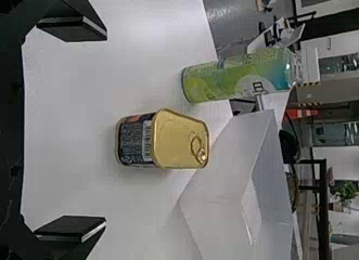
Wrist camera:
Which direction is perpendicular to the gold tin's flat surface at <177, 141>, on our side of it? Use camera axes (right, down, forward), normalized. [0.82, -0.07, -0.57]
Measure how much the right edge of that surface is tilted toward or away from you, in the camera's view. 54 deg away
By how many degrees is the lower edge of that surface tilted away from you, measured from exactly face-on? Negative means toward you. -4
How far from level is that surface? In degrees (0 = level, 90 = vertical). 2 deg
